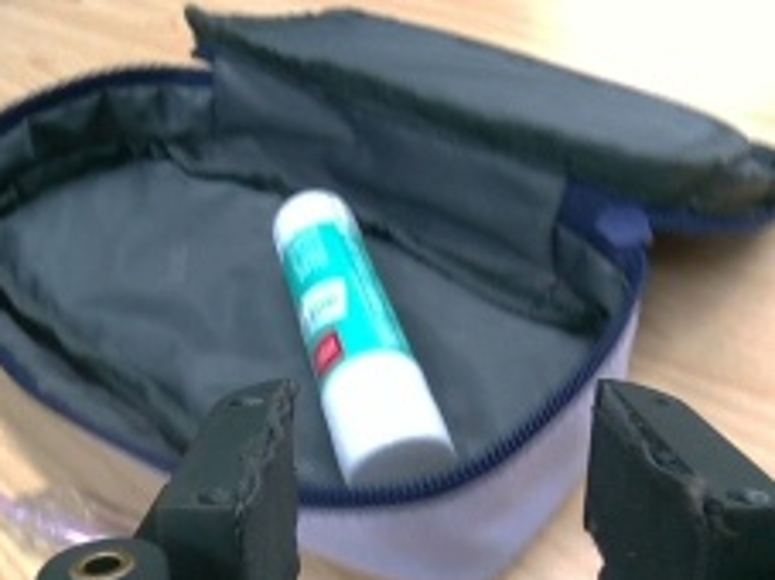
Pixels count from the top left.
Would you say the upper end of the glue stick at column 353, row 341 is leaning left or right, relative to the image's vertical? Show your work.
Ends: upper column 301, row 193; lower column 404, row 484
Result: Left
